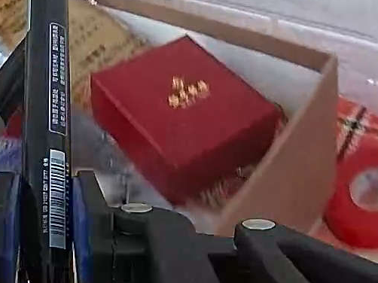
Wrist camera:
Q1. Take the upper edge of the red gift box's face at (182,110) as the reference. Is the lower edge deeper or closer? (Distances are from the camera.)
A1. Closer

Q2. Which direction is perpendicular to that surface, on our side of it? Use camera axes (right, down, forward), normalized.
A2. [0.06, -0.64, -0.77]

